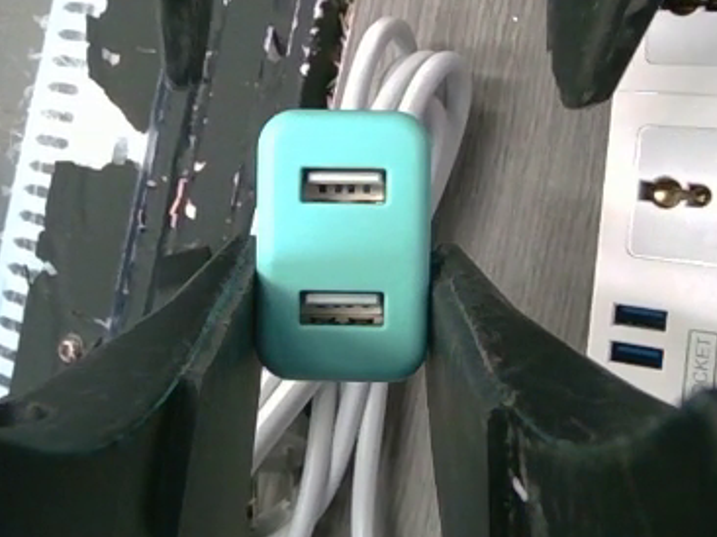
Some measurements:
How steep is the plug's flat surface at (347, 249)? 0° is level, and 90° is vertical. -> 26°
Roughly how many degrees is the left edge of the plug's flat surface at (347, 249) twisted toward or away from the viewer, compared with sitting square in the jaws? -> 0°
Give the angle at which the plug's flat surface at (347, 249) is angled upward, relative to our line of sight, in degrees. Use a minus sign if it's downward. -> -6
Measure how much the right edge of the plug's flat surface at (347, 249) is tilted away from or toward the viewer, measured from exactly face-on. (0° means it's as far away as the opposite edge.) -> Toward the viewer by 1°
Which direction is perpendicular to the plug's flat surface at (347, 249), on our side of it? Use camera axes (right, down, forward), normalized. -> (0.00, 0.12, -0.99)
